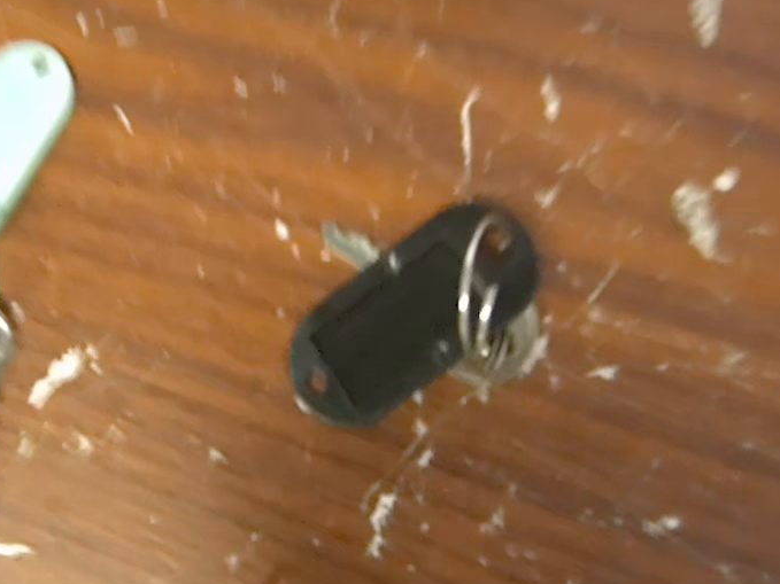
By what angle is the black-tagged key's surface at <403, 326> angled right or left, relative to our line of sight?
5 degrees left

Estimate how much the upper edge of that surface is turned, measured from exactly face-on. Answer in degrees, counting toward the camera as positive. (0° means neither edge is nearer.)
-6

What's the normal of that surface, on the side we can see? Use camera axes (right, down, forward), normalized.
(-0.10, -0.14, -0.98)

